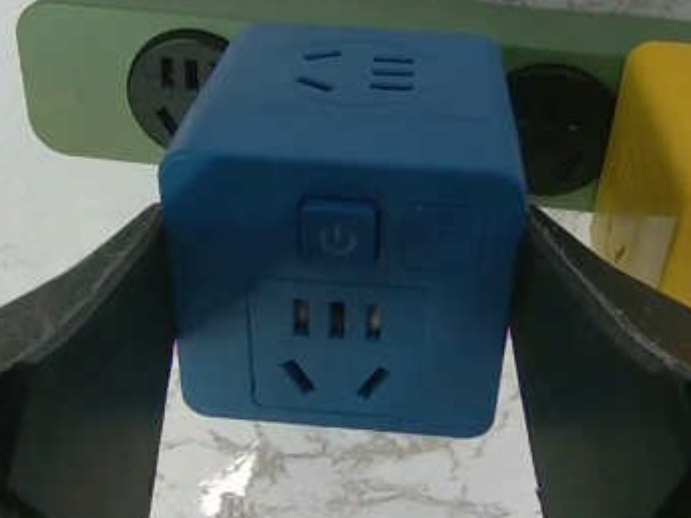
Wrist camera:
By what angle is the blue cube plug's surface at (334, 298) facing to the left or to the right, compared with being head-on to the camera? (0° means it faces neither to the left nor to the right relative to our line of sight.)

8 degrees left

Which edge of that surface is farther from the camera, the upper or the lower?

Lower

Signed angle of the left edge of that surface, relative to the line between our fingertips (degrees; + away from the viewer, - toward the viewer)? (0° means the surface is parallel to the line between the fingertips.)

5

